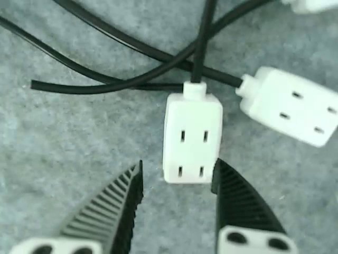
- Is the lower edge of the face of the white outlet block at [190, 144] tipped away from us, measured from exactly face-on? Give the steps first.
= Normal (right, down, forward): [0.00, 0.31, -0.95]
Result: yes
